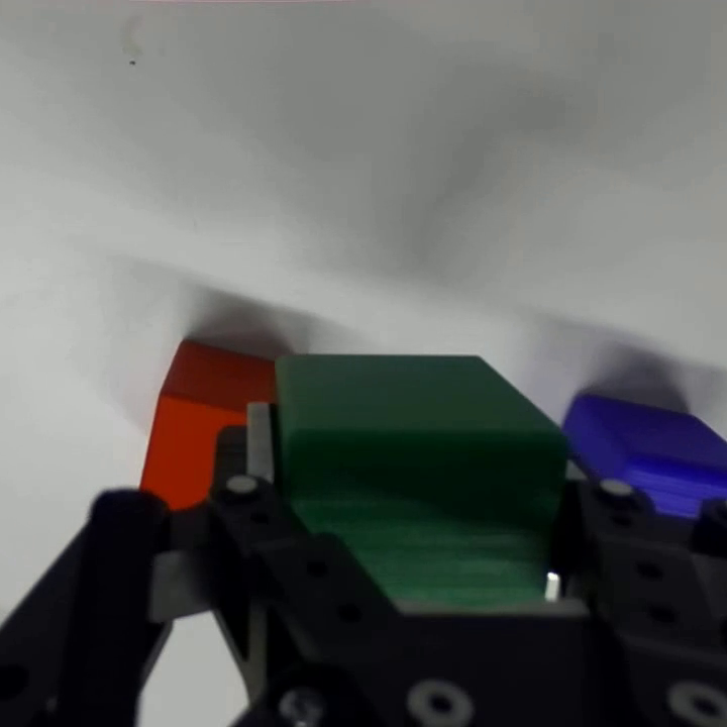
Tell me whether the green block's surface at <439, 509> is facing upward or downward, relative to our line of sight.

Down

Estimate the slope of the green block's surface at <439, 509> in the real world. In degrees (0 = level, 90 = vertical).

4 deg

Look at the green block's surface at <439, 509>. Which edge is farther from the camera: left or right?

Right

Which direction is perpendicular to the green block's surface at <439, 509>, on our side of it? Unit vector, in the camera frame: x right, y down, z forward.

x=0.14, y=0.32, z=-0.94

